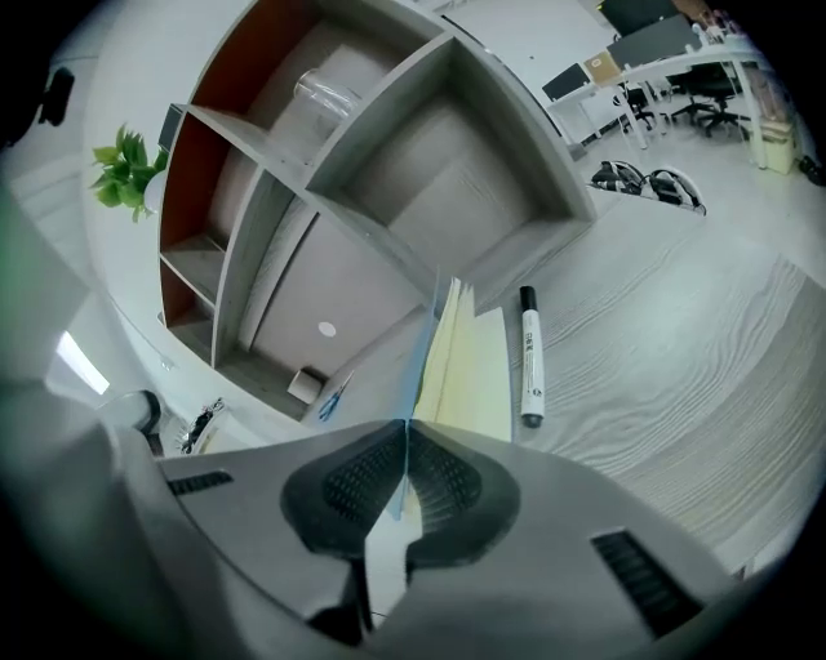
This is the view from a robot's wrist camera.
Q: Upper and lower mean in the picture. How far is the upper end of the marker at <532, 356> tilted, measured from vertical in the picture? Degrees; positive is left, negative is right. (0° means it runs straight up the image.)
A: 2
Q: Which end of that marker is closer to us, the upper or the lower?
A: lower
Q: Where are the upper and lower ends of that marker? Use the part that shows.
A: <526, 286> and <531, 428>
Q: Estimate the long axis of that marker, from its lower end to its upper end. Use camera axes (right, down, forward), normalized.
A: [0.28, -0.80, 0.53]
